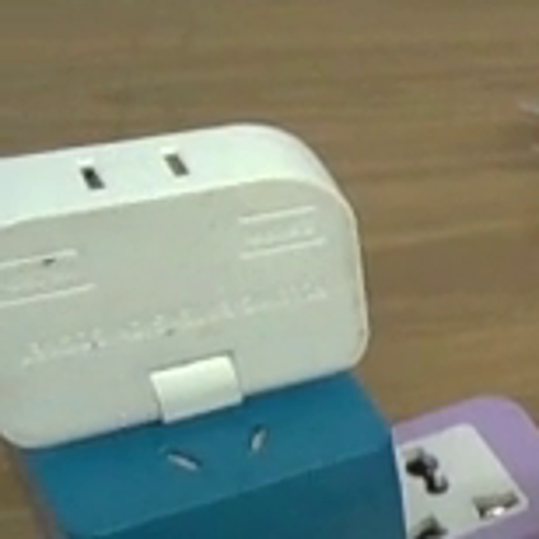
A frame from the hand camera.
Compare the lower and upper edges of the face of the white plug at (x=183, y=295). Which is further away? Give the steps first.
Normal (right, down, forward): [0.30, 0.60, -0.74]
Result: lower

